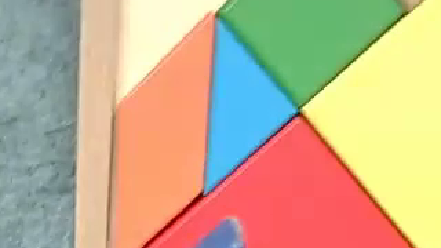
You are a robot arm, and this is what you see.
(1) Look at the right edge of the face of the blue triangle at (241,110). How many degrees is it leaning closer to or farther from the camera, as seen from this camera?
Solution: 9° farther
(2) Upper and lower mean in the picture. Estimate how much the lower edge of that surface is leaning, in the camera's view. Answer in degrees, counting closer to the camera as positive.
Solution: -2
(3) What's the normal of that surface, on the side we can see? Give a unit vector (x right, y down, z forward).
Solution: [0.13, 0.05, -0.99]
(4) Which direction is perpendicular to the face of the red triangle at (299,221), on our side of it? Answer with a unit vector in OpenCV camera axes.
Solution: [0.13, 0.07, -0.99]
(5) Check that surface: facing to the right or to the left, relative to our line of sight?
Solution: Right
